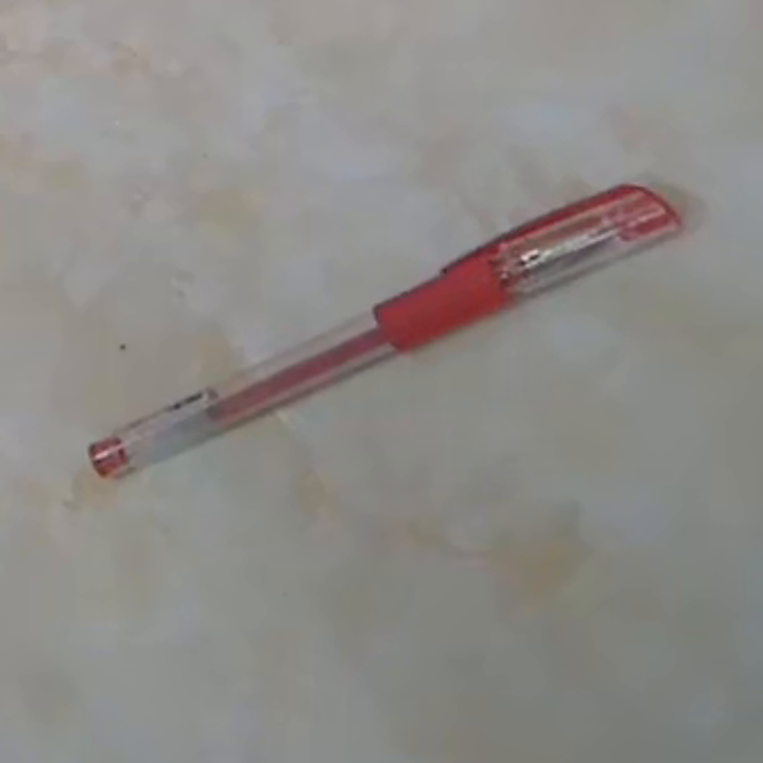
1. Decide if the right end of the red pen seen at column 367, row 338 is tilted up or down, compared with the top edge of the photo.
up
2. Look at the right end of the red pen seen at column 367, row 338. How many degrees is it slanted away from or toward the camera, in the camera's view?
toward the camera by 17°
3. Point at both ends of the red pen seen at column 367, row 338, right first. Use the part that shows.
column 665, row 194 and column 95, row 469
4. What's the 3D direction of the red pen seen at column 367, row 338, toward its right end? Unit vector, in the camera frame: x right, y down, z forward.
[0.84, -0.45, -0.29]
